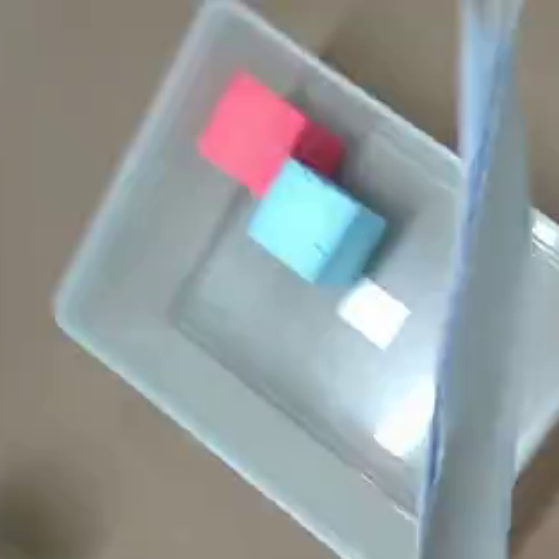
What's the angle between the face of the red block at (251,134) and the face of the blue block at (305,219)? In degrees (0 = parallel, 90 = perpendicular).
2°
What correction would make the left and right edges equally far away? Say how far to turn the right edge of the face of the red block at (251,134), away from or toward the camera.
Turn it away from the camera by 32°
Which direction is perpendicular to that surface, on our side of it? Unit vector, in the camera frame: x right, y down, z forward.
[-0.50, -0.07, -0.86]
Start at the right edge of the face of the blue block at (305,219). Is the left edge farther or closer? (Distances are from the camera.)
Farther
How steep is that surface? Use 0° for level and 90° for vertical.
2°
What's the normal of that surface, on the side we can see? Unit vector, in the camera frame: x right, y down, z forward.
[-0.47, -0.09, -0.88]
